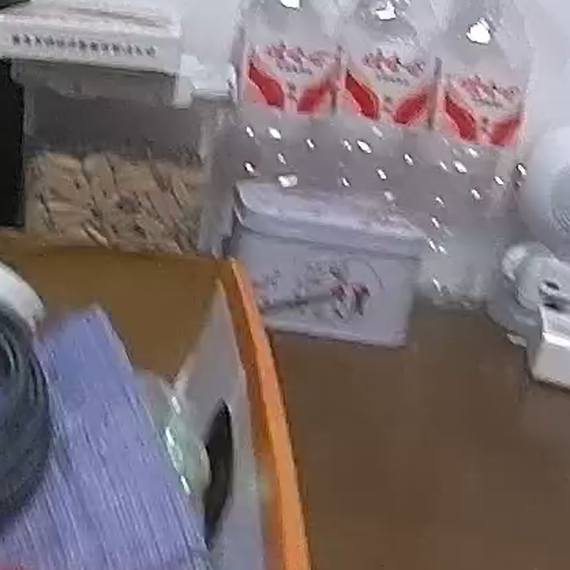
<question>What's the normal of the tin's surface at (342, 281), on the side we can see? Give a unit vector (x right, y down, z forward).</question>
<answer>[0.18, 0.27, -0.95]</answer>
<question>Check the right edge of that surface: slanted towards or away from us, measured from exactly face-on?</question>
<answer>away from us</answer>
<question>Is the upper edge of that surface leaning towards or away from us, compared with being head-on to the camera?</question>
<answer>towards us</answer>
